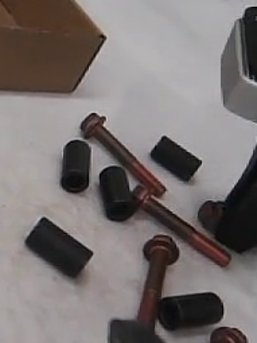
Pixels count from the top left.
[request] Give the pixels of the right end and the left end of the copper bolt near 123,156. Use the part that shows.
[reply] 163,194 and 85,119
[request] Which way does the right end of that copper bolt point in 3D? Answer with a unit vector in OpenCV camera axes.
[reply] x=0.69, y=0.68, z=-0.23
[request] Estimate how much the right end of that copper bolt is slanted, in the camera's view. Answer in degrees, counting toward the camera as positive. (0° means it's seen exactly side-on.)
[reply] 15
